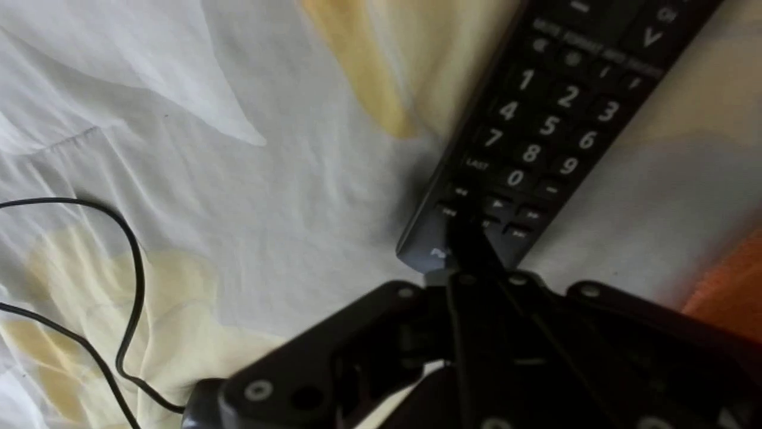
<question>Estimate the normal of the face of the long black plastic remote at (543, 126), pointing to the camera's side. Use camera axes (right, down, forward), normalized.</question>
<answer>(-0.14, 0.54, -0.83)</answer>
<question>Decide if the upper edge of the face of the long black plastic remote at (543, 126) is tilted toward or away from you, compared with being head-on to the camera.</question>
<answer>Toward me</answer>
